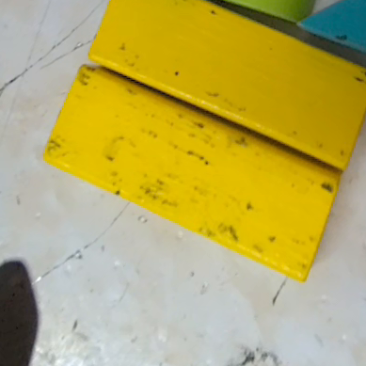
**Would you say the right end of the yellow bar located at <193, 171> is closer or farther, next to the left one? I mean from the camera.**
closer

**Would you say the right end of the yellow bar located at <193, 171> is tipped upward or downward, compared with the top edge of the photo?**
down

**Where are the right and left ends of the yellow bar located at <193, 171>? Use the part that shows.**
<323, 235> and <60, 106>

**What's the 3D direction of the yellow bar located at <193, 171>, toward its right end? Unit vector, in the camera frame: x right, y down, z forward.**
x=0.89, y=0.42, z=-0.20

